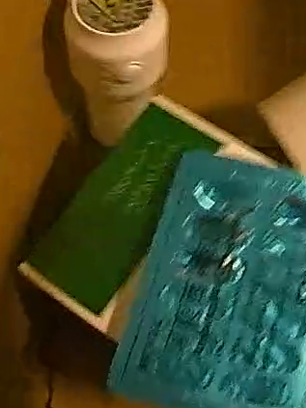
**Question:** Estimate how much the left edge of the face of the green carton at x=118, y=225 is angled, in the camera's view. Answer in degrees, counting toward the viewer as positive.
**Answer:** -16

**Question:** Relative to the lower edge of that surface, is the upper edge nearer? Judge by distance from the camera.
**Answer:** No.

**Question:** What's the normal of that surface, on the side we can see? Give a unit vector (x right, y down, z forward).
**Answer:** x=-0.22, y=-0.29, z=-0.93

